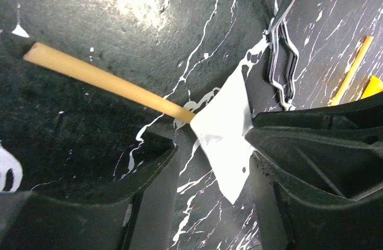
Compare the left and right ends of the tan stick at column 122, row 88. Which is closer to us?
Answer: Left
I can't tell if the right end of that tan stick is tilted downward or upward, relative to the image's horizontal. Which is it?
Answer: Down
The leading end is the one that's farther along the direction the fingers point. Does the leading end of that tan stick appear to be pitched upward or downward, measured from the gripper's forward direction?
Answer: Down
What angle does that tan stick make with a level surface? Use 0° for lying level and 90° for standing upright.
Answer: 0 degrees
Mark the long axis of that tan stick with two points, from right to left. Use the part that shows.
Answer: column 193, row 118 and column 27, row 47
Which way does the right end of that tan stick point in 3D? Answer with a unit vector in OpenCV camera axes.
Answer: [0.66, 0.26, 0.71]
